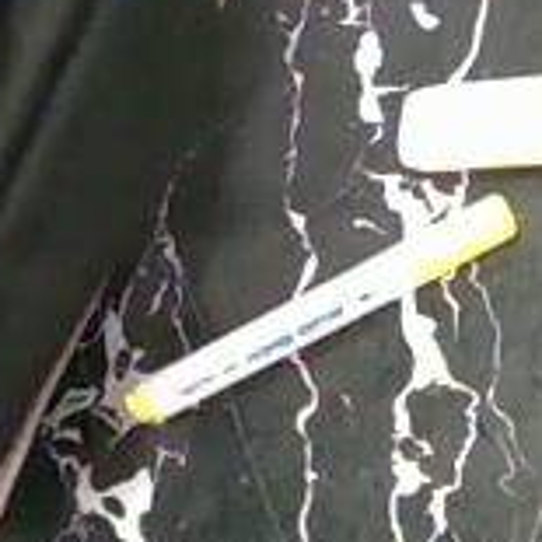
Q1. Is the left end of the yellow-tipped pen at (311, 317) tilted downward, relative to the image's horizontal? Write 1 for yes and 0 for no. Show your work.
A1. Ends: left (111, 423); right (513, 210)
Result: 1

